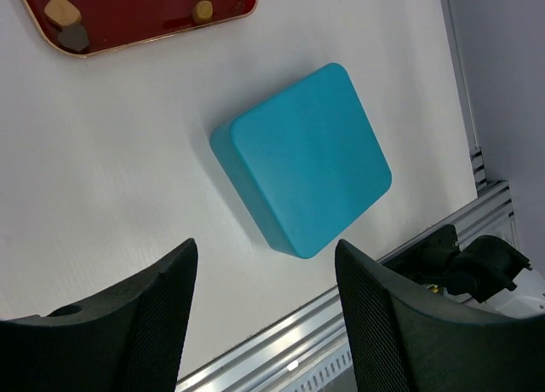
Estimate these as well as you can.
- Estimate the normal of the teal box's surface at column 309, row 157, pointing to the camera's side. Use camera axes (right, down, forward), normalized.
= (0.46, 0.00, -0.89)
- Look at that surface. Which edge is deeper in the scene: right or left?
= right
